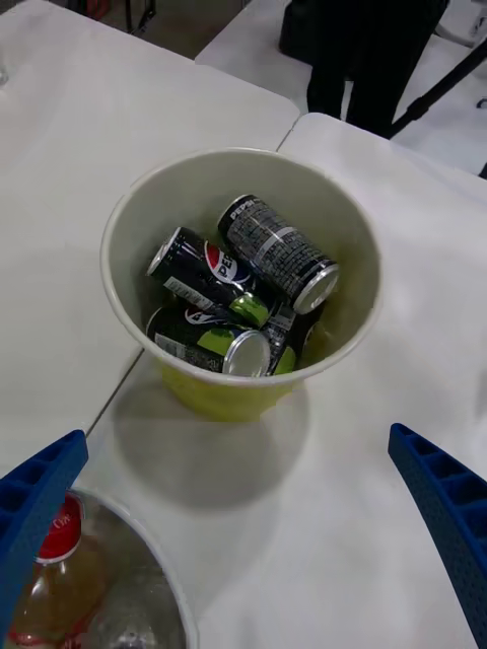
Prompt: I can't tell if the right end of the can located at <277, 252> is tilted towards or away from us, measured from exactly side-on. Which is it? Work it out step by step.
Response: Ends: right <327, 296>; left <227, 208>
Axis, left to right (right, down, forward): [0.65, 0.67, -0.37]
Result: Towards us.

